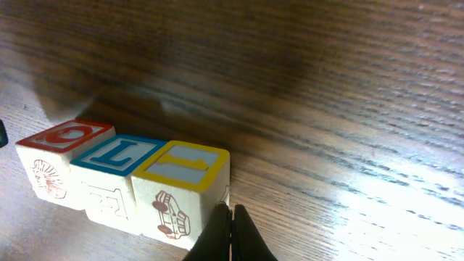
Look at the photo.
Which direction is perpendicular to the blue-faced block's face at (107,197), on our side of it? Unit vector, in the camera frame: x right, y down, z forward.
[-0.28, 0.40, -0.87]
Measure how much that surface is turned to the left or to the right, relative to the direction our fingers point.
to the left by 17°
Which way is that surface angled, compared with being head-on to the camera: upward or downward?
downward
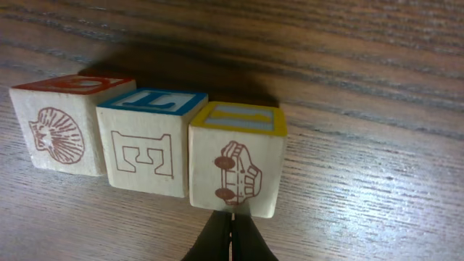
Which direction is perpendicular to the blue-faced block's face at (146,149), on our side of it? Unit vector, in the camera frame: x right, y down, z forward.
[-0.13, 0.34, -0.93]
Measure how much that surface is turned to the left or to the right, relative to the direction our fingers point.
to the left by 8°
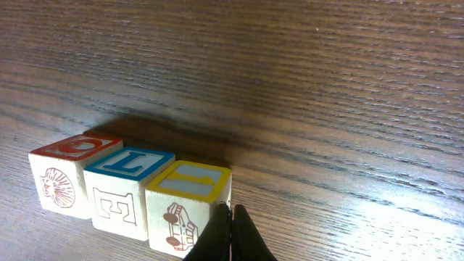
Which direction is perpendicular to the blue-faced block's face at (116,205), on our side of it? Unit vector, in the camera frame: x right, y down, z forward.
[-0.25, 0.26, -0.93]
